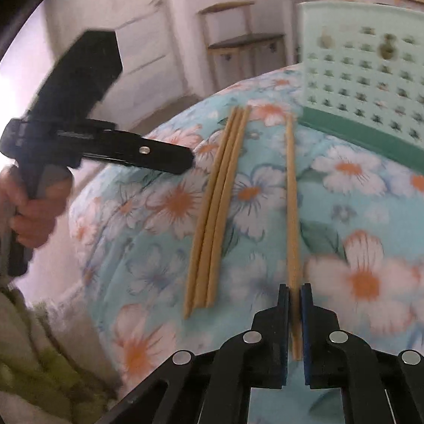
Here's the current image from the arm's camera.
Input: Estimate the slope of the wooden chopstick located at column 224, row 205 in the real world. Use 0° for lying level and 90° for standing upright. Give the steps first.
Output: Ends: upper column 248, row 106; lower column 210, row 306
Axis, lower to upper (right, down, forward): (0.17, -0.79, 0.59)
Up: (-0.32, -0.59, -0.74)
Result: 1°
